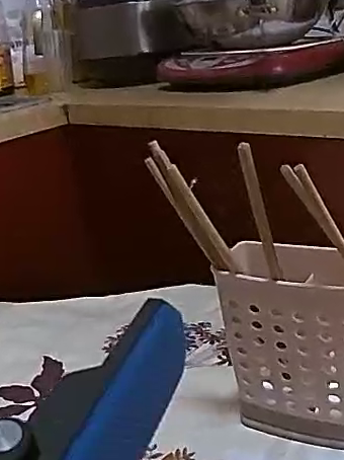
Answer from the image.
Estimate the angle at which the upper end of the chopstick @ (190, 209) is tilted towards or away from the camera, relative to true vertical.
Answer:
Towards the camera by 4 degrees
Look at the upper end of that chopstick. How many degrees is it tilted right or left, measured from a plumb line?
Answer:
Left by 23 degrees
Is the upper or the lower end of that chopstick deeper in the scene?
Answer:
The lower end
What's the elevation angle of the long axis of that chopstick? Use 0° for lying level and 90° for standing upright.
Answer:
67 degrees
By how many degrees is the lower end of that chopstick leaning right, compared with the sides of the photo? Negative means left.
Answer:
31
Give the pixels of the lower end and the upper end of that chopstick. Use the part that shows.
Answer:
(232, 275) and (150, 142)
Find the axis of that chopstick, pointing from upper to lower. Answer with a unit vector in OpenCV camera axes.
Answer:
[0.51, 0.79, 0.34]
